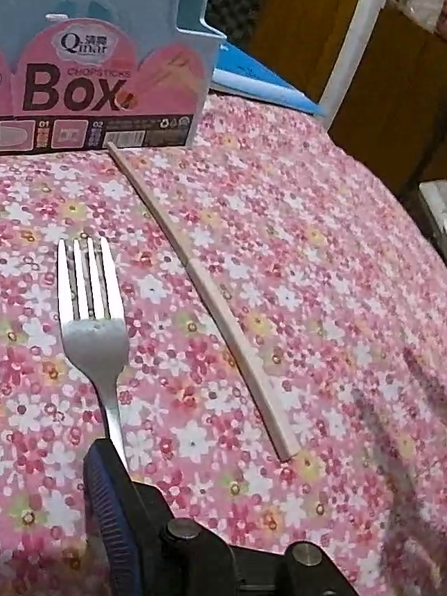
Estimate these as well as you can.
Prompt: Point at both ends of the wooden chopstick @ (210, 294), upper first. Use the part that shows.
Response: (107, 142) and (292, 458)

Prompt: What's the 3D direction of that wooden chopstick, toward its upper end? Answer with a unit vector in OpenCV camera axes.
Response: x=-0.48, y=-0.79, z=0.38

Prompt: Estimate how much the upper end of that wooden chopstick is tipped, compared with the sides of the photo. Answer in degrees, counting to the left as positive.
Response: 30

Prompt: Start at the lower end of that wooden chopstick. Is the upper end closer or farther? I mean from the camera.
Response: Farther.

